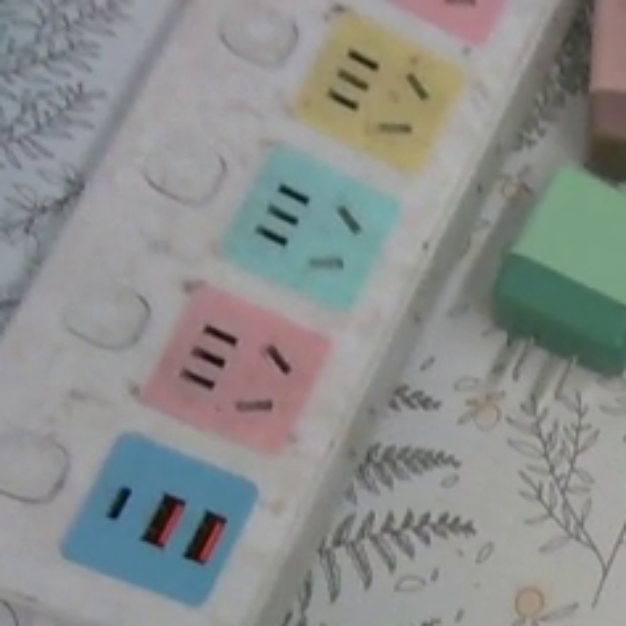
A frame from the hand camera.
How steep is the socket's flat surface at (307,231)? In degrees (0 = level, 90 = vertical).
1°
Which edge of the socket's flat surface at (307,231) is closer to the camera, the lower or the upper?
lower
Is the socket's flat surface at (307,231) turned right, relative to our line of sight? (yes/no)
no
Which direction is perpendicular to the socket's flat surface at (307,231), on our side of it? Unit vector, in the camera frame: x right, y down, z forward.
[-0.15, -0.33, -0.93]
